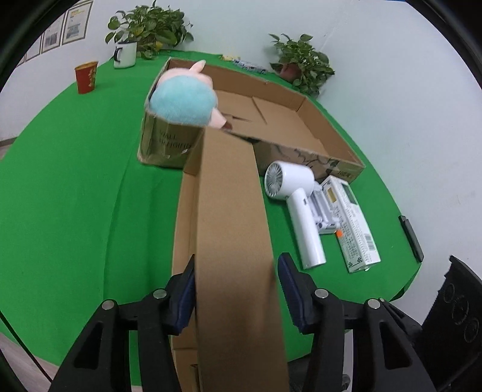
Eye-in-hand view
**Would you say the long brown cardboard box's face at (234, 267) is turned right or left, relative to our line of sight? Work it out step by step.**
Normal (right, down, forward): x=0.43, y=-0.60, z=-0.67
Result: Right.

